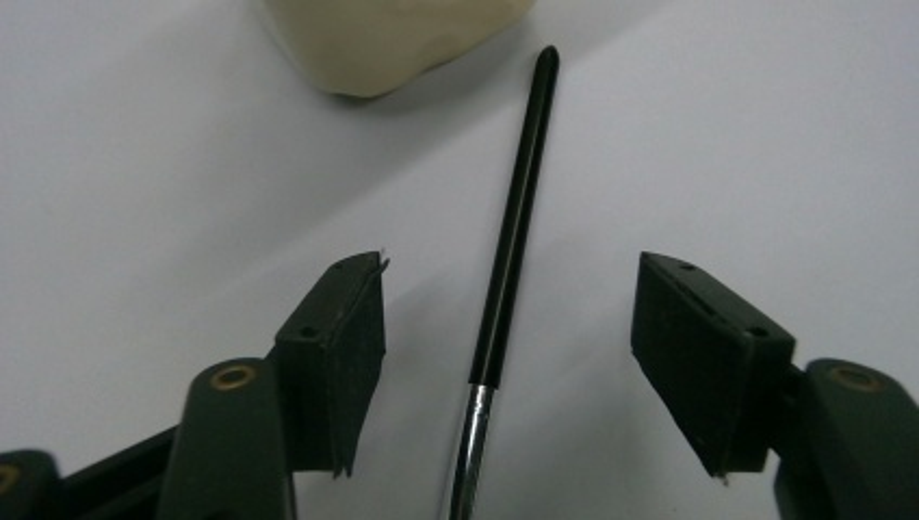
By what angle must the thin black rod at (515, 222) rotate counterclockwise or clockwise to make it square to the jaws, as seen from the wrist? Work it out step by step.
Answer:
Ends: upper (550, 48); lower (483, 386)
Axis, lower to upper (right, down, forward): [0.21, -0.93, 0.30]
Fingers: [0.00, -0.30, 0.95]
Result: Turn it CCW by 15 degrees.
